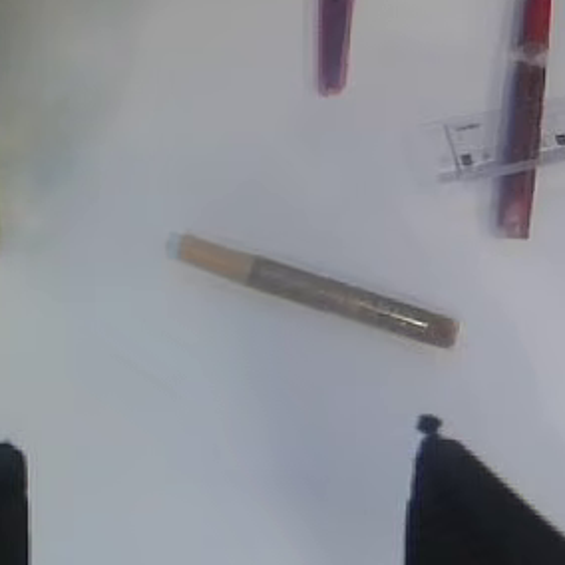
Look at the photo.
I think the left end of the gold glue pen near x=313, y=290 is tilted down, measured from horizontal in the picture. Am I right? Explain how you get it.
Ends: left x=176, y=246; right x=457, y=336
Result: No.
